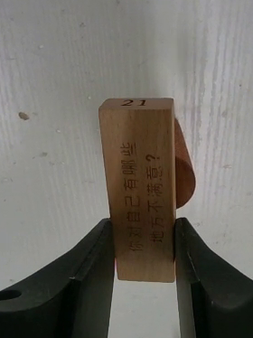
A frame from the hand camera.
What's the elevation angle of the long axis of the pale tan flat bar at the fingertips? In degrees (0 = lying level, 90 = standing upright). 4 degrees
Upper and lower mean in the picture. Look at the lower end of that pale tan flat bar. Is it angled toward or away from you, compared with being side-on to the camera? away from me
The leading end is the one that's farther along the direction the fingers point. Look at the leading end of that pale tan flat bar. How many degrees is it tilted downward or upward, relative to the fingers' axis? 64 degrees upward
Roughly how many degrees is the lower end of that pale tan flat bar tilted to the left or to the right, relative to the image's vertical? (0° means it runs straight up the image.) 4 degrees to the right
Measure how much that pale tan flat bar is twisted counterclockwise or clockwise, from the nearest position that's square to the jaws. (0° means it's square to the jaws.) 2 degrees counterclockwise
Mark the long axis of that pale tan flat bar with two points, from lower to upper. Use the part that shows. x=147, y=283 and x=134, y=97
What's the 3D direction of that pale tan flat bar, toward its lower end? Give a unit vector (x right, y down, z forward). [0.08, 0.92, 0.38]
